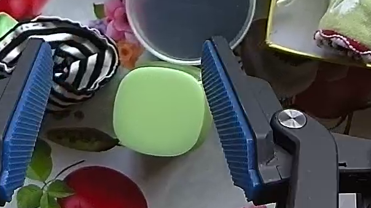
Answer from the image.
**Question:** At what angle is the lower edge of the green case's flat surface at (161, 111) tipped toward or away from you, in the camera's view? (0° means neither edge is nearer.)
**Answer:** Away from me by 6 degrees

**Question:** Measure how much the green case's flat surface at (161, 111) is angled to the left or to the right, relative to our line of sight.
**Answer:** To the left by 10 degrees

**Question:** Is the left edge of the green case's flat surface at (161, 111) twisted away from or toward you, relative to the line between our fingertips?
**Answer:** Away from me

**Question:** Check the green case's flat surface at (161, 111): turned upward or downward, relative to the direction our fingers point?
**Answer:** Upward

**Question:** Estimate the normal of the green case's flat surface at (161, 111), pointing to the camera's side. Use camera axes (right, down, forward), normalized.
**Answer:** [-0.12, 0.08, -0.99]

